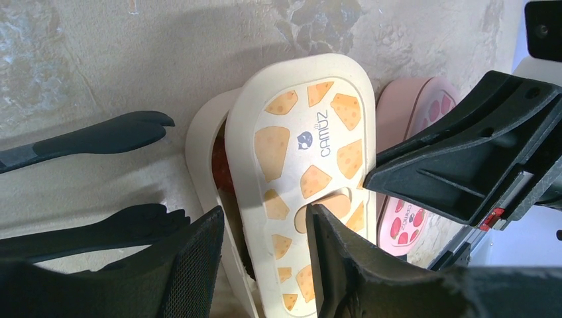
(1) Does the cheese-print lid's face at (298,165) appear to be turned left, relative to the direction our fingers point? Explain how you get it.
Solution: Normal (right, down, forward): x=0.53, y=0.26, z=-0.81
Fingers: x=0.01, y=-0.74, z=0.67
Result: No
